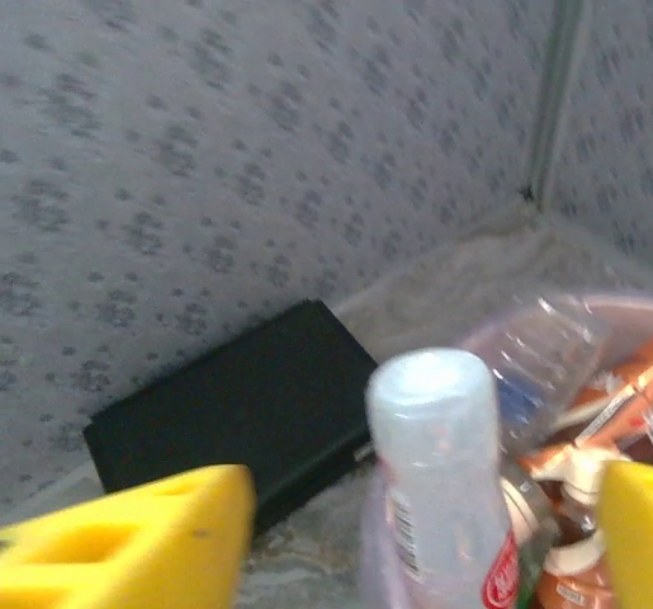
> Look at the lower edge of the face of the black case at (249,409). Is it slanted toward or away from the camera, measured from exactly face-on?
Toward the camera.
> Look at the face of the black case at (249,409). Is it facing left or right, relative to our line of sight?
Left.
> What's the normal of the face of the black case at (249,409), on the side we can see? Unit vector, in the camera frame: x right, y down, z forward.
[-0.15, -0.64, -0.75]
